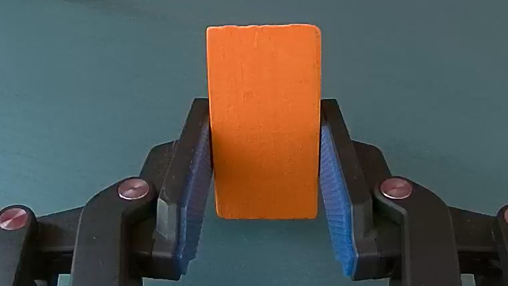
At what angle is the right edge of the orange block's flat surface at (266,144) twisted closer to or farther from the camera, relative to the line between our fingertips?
Closer to the camera by 1 degree
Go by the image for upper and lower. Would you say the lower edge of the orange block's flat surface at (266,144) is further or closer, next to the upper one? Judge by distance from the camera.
Further
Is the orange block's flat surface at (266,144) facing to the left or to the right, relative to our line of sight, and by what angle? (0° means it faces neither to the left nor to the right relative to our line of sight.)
To the left by 1 degree
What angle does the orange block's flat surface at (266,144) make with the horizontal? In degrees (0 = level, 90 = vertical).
52 degrees
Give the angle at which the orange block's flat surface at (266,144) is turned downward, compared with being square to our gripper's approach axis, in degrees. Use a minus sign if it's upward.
-8
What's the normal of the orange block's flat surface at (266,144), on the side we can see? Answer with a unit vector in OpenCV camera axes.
[-0.04, 0.44, -0.90]
